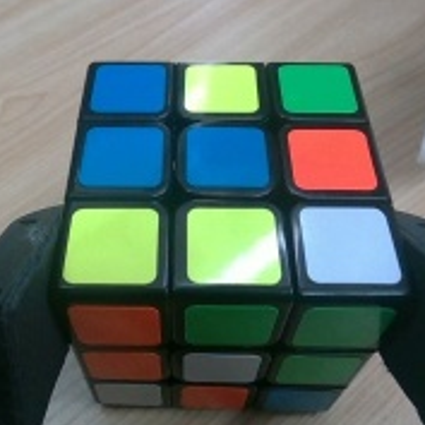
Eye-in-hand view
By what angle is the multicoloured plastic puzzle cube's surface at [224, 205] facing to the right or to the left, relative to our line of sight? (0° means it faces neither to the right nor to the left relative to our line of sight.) 5 degrees right
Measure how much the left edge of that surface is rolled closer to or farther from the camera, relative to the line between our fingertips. 1 degree farther
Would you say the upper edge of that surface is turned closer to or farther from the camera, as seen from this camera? Farther
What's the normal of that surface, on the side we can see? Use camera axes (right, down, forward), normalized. [0.05, -0.58, -0.81]
